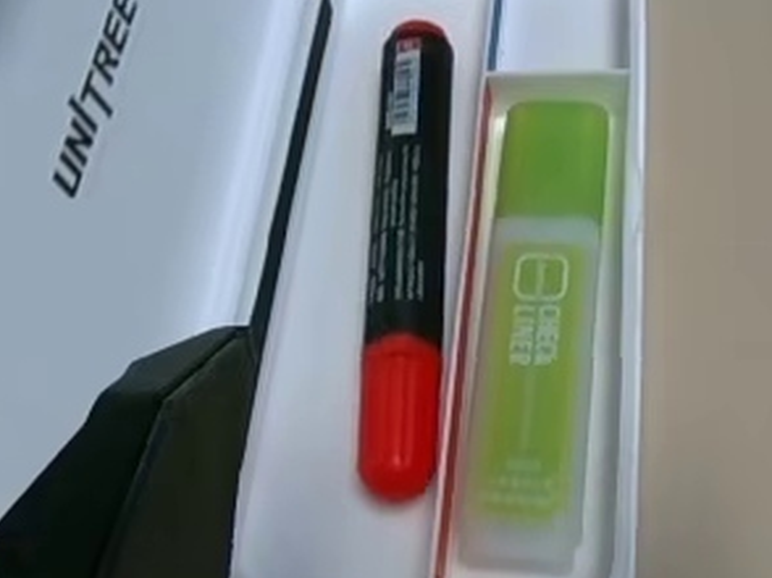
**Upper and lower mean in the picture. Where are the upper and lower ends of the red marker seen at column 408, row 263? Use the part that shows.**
column 419, row 21 and column 397, row 500

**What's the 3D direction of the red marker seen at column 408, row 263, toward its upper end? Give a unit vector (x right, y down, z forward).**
x=0.05, y=-0.87, z=0.48

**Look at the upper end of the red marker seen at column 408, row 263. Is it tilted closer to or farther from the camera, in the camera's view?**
Farther

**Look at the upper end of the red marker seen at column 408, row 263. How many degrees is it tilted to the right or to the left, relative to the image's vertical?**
Right by 3 degrees

